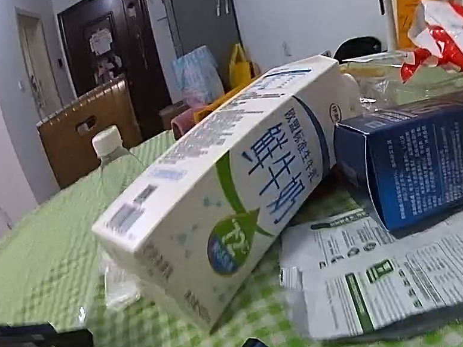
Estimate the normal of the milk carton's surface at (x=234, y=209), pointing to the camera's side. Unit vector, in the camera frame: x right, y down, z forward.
(0.62, 0.05, -0.78)
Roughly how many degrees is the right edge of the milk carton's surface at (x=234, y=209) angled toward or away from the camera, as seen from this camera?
40° away from the camera
